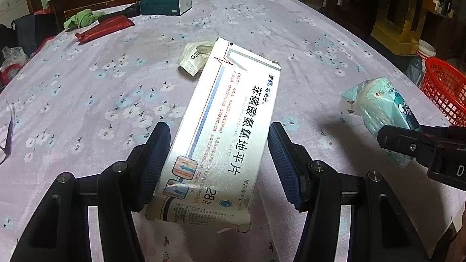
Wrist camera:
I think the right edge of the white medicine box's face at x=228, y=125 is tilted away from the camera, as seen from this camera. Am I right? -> Yes
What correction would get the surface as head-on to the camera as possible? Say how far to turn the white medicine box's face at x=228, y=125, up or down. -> Turn it down by 16°
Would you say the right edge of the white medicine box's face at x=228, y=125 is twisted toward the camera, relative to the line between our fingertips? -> No
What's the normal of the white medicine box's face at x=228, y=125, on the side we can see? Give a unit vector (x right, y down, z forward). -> (0.23, -0.24, -0.94)
